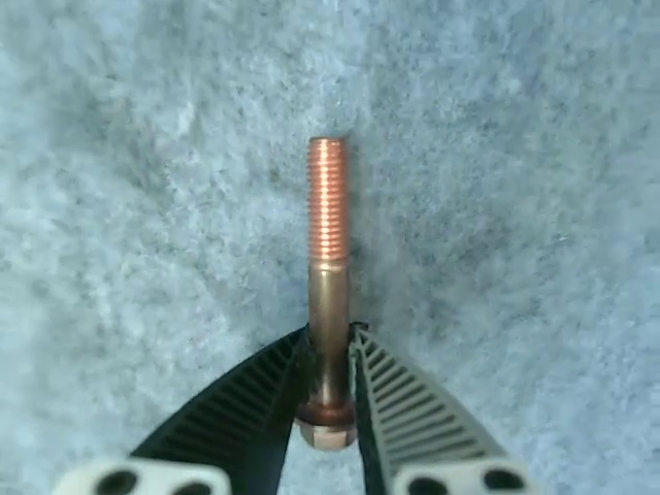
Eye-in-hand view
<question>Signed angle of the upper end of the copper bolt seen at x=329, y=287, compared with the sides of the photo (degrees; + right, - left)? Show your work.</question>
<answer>Ends: upper x=328, y=137; lower x=329, y=448
Result: 0</answer>
